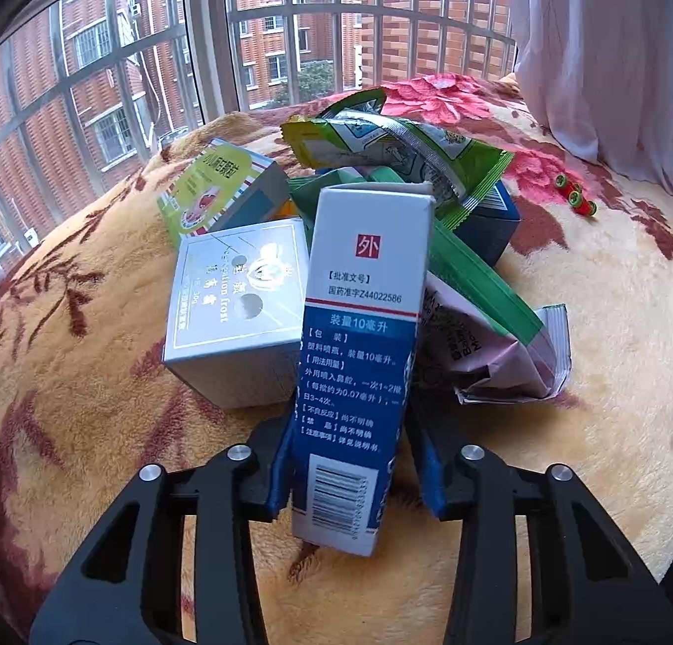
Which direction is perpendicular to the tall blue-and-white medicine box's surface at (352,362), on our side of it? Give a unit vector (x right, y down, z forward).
[-0.23, 0.11, -0.97]
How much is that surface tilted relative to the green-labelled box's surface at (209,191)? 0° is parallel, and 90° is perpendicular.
29 degrees
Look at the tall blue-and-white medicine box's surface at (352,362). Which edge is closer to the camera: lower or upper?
Upper
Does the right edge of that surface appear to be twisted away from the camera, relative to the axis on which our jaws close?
No
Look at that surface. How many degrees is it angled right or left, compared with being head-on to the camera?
Left by 11 degrees
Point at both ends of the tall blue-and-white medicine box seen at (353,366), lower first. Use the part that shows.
(331,553) and (375,177)
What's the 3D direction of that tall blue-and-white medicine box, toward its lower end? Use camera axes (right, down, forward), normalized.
[-0.11, 0.99, 0.13]
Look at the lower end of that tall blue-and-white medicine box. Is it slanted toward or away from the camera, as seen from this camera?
Away
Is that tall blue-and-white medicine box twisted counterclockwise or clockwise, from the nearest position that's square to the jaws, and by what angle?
Clockwise by 6 degrees
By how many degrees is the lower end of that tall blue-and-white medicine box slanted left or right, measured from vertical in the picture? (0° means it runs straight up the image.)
Left by 7 degrees
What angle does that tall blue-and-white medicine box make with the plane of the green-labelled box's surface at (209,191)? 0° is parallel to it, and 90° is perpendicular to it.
24 degrees
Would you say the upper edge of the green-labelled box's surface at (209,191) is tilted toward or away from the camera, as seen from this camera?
Away
